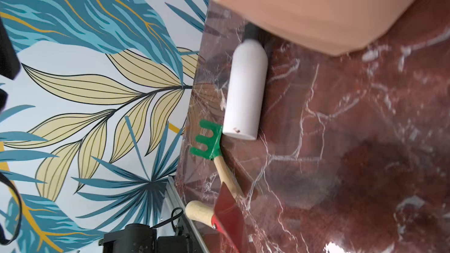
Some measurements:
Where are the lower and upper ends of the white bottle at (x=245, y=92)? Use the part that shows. (x=238, y=138) and (x=254, y=38)
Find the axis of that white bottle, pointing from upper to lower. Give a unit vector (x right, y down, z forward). x=-0.18, y=0.97, z=-0.16
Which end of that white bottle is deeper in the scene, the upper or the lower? Upper.
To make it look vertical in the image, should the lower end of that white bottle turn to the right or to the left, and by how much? Turn it 9 degrees right.
